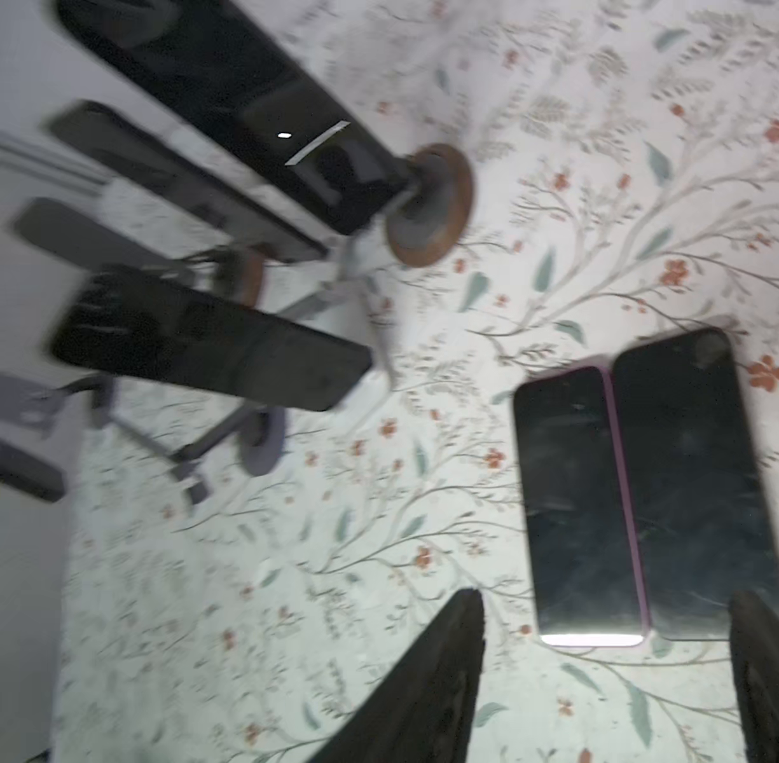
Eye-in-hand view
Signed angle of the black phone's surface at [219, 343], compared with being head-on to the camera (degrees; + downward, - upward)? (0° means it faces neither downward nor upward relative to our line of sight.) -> 46
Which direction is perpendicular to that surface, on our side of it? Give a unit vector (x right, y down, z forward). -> x=0.17, y=0.76, z=-0.63
